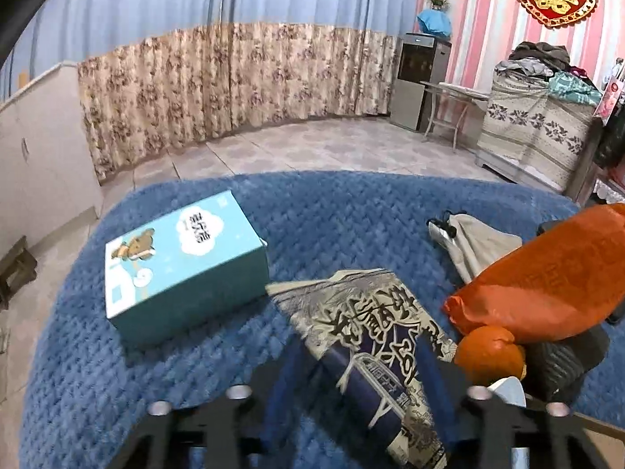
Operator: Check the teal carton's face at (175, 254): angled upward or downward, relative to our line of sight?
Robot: up
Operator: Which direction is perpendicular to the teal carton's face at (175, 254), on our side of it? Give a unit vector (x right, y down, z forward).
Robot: [0.02, -0.73, -0.68]
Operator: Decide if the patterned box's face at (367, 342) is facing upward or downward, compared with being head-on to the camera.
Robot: up
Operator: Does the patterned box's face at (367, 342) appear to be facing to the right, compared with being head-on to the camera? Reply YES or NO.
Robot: YES
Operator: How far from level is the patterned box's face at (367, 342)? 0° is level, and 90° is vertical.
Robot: 18 degrees
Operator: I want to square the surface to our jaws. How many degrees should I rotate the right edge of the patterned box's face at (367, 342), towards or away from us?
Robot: turn it 22 degrees towards us
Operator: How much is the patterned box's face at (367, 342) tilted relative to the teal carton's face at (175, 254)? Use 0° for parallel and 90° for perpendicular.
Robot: 18 degrees
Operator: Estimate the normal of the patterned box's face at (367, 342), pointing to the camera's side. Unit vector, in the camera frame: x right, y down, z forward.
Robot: [0.29, -0.78, -0.55]
